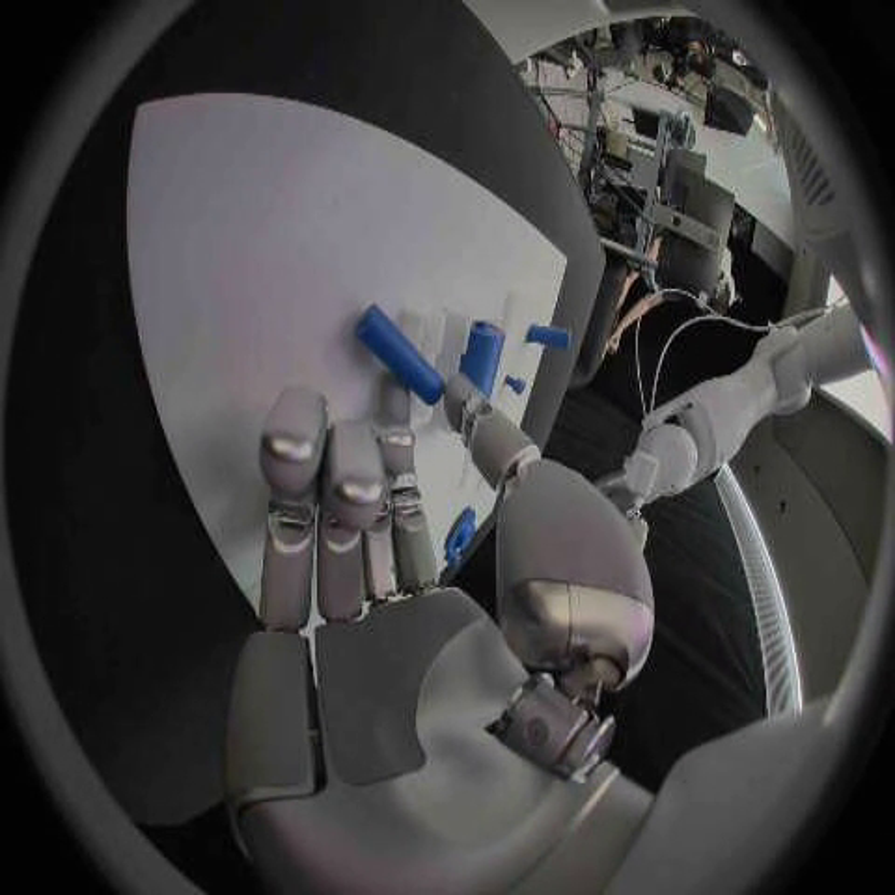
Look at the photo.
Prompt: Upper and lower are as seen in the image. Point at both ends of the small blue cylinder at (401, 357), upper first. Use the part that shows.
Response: (362, 315) and (439, 398)

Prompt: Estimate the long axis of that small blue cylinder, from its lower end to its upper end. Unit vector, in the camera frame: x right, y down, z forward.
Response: (-0.59, -0.44, -0.68)

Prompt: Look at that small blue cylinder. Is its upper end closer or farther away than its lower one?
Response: closer

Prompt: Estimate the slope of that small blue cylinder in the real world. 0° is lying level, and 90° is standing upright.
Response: 21 degrees

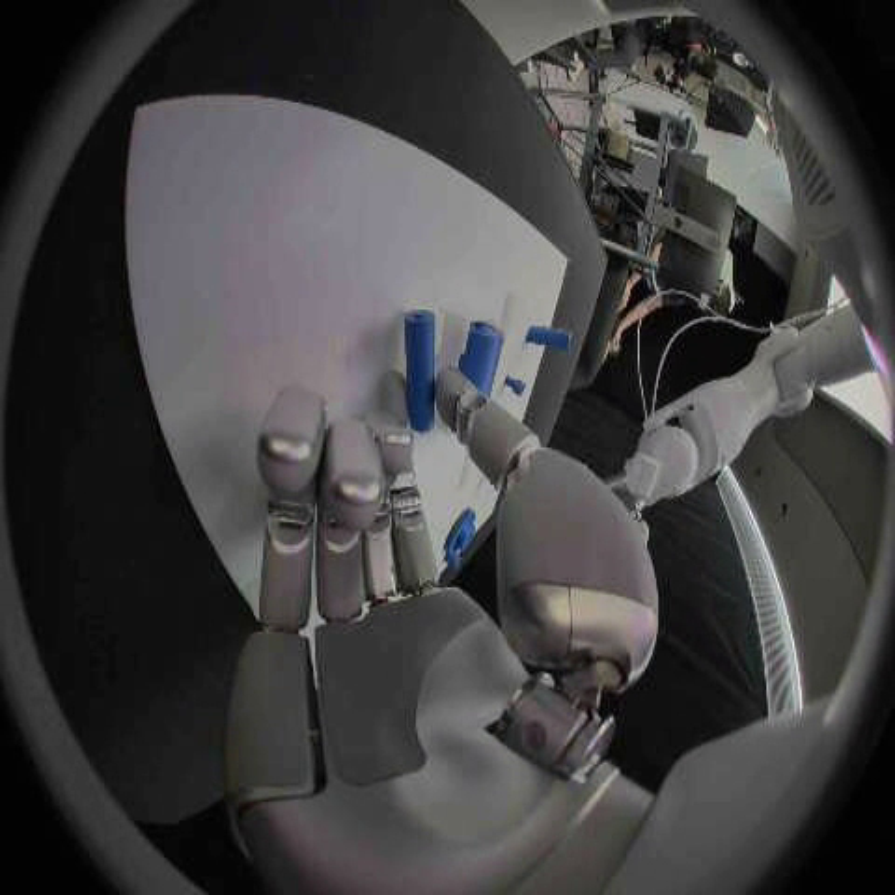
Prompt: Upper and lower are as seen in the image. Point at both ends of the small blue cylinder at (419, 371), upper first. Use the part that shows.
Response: (419, 310) and (420, 431)

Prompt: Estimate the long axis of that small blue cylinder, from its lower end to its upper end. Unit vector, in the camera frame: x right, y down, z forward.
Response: (0.05, -0.71, -0.70)

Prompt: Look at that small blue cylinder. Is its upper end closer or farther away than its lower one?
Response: closer

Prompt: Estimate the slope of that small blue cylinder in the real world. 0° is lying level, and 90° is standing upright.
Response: 1 degree

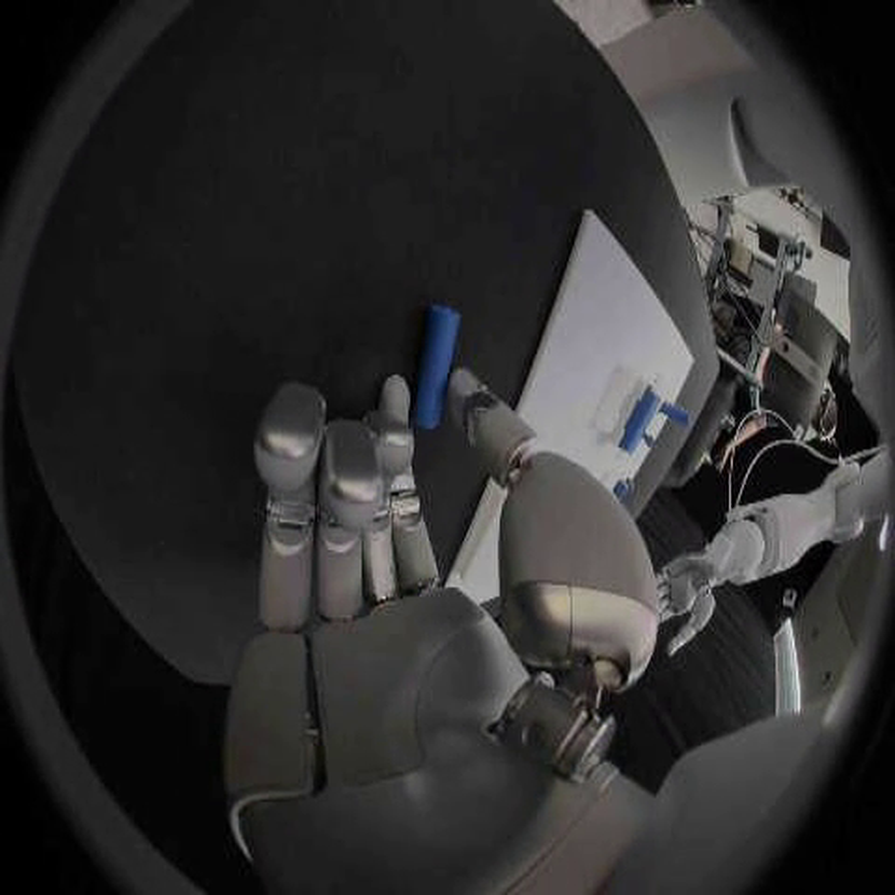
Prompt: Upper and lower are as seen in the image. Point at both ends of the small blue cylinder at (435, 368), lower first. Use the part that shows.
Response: (425, 429) and (445, 306)

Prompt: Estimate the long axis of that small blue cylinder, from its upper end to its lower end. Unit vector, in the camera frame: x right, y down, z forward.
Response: (-0.21, 0.80, 0.57)

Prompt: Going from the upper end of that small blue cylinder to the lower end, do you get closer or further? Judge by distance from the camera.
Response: further

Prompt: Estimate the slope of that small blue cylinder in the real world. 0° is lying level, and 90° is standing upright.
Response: 1 degree

